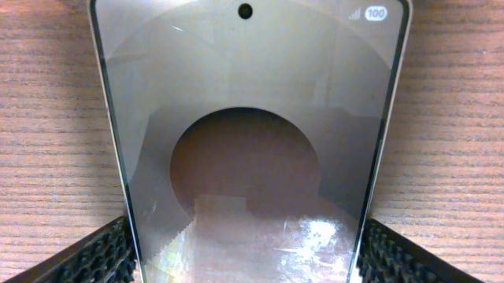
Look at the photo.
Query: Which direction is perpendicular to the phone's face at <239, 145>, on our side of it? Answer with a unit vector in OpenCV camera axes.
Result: (0.00, 0.38, -0.93)
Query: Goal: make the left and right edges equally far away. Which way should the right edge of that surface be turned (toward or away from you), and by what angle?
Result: turn it away from me by 3°
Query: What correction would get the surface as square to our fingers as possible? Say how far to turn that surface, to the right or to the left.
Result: turn it left by 1°
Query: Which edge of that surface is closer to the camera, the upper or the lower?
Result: upper
